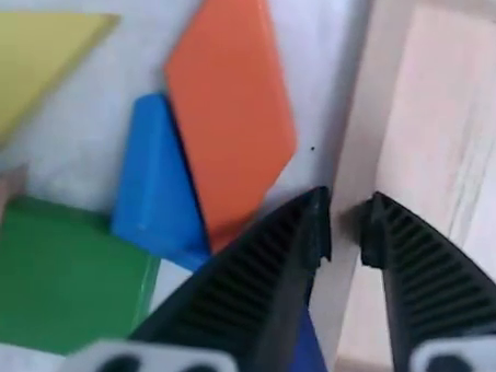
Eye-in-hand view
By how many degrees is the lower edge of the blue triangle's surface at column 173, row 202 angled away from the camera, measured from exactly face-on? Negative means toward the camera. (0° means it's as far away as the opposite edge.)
10
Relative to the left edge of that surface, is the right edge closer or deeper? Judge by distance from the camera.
Deeper.
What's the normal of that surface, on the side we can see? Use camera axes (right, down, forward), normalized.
[0.68, 0.11, -0.72]
